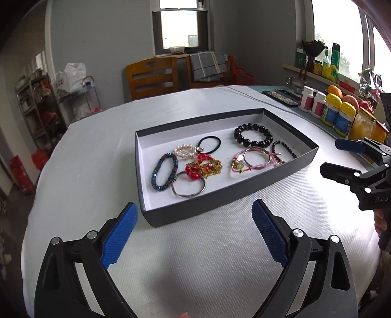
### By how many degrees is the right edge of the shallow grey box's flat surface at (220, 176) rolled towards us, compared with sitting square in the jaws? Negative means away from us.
3

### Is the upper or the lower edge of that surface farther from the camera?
upper

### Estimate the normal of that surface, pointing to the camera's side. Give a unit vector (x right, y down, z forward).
x=-0.05, y=-0.75, z=-0.66

